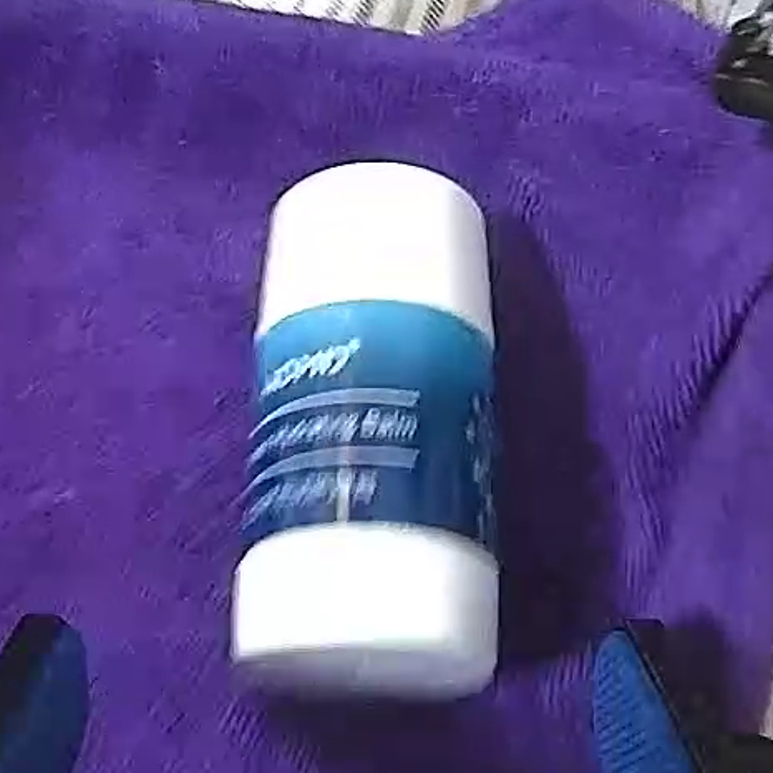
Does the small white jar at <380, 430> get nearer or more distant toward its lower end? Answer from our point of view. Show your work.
Ends: lower <369, 697>; upper <389, 163>
Axis, upper to lower (right, down, forward): [-0.03, 0.88, -0.47]
Result: Nearer
